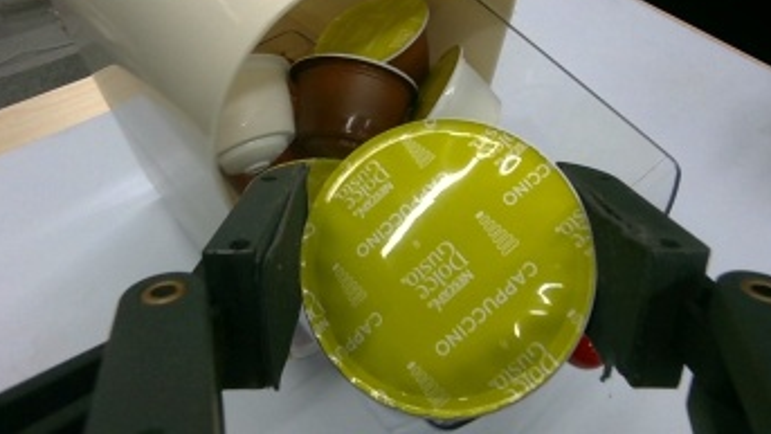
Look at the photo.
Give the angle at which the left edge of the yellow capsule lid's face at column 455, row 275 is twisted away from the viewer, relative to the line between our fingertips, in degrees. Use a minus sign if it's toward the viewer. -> 5
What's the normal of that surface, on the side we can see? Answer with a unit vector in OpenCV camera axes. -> x=-0.09, y=-0.07, z=-0.99
